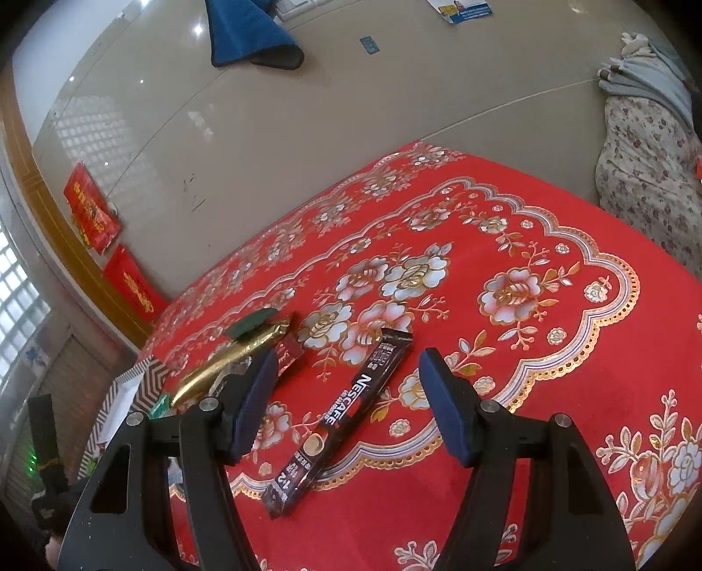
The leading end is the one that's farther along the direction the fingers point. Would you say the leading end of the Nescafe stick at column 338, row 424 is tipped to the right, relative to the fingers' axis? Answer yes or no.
yes
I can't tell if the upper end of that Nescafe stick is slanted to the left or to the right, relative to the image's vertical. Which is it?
right
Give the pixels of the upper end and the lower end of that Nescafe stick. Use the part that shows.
column 403, row 328 and column 266, row 512
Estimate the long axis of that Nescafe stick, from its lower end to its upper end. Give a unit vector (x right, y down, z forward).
[0.57, -0.71, 0.41]
